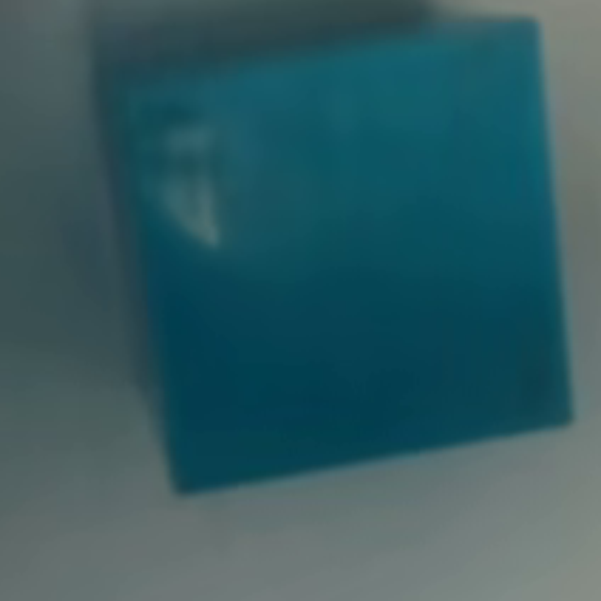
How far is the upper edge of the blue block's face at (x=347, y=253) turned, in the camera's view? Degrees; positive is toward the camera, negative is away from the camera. 7
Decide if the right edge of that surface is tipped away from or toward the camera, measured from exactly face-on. away
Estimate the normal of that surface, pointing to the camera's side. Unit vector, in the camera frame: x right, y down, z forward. [0.18, 0.15, -0.97]
